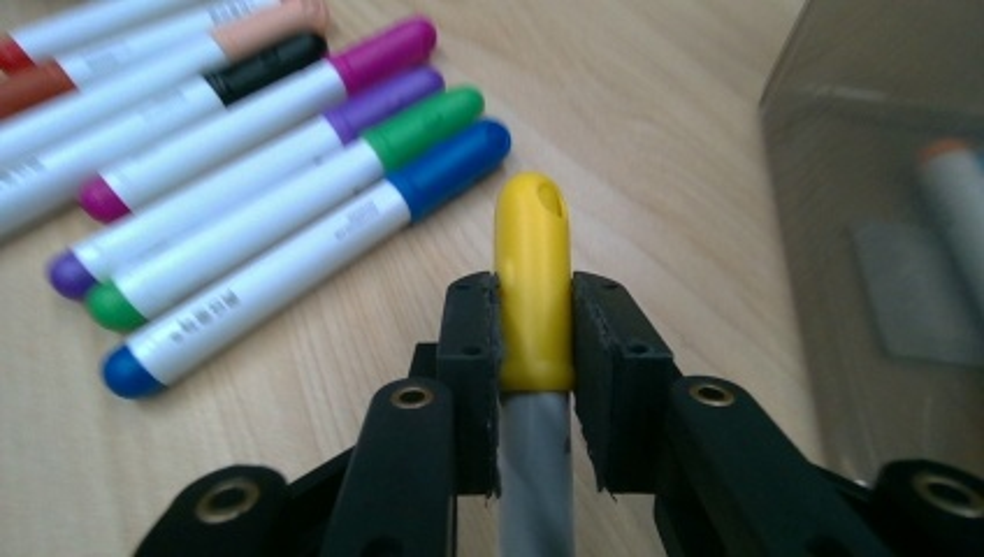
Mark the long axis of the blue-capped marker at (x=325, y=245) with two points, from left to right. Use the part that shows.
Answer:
(x=106, y=384) and (x=506, y=130)
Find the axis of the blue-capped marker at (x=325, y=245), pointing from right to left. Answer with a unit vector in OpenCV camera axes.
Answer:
[-0.74, 0.57, -0.37]
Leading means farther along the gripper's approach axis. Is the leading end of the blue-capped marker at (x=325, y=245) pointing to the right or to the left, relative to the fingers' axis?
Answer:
Right.
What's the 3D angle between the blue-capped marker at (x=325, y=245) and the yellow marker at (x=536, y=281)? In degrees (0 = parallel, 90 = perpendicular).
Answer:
47 deg.
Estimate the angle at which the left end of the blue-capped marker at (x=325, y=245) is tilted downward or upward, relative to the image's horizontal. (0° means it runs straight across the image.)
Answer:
32 deg down.
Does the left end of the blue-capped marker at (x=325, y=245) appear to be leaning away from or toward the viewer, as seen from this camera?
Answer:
Toward.
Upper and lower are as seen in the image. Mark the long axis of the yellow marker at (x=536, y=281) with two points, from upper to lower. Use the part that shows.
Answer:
(x=534, y=172) and (x=538, y=391)
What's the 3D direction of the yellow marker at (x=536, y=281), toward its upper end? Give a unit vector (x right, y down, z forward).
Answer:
[0.02, -0.90, 0.43]
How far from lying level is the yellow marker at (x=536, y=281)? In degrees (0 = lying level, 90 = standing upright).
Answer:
5 deg.
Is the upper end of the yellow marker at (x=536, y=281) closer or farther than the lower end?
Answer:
Farther.
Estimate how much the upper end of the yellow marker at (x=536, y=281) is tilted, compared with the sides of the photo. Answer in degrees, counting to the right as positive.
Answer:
-1
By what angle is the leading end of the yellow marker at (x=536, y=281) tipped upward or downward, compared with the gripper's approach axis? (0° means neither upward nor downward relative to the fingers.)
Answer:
47 deg up.
